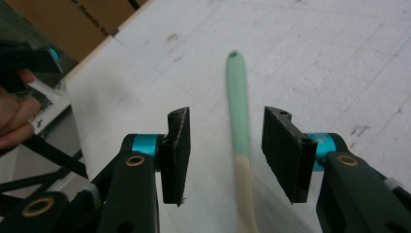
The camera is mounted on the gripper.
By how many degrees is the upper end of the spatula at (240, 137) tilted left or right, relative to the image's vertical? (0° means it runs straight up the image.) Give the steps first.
Ends: upper (235, 50); lower (246, 232)
Result: Left by 3°.

